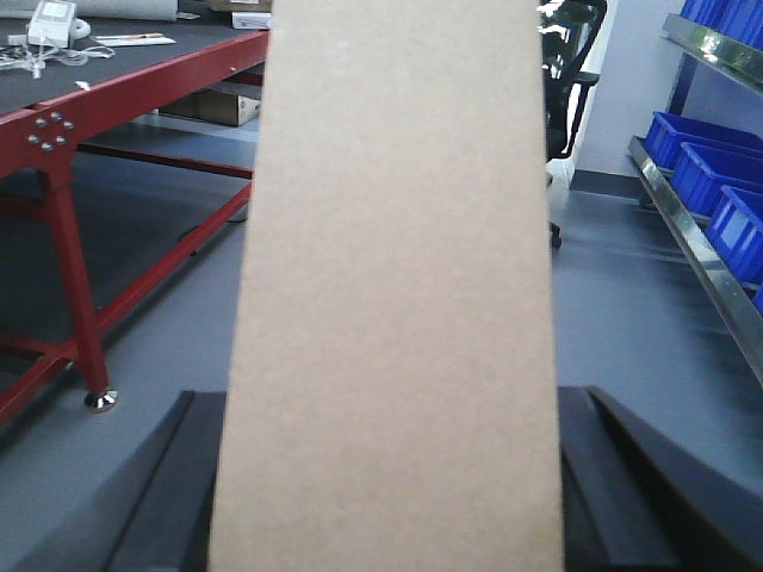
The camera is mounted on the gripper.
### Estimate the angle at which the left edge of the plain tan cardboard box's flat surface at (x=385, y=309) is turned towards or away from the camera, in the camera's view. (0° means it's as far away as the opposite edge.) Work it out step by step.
Normal (right, down, forward): (0.03, -0.19, -0.98)
Result: 2 deg towards

